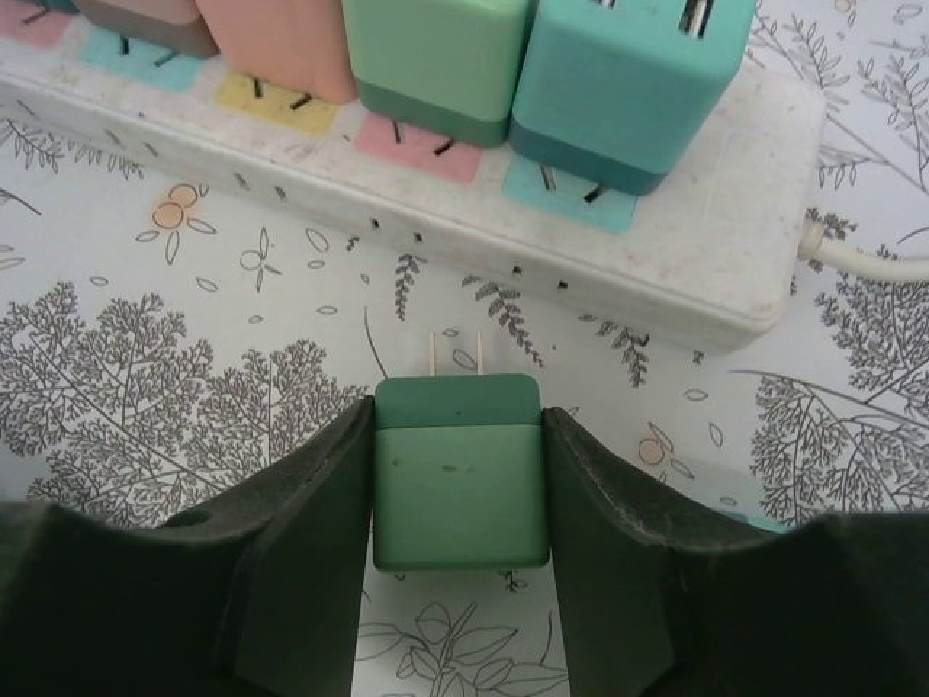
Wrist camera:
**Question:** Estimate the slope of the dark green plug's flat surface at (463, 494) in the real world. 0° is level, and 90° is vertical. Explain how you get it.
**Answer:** Normal (right, down, forward): x=0.00, y=-0.29, z=-0.96
Up: x=0.00, y=-0.27, z=-0.96
Result: 1 degree

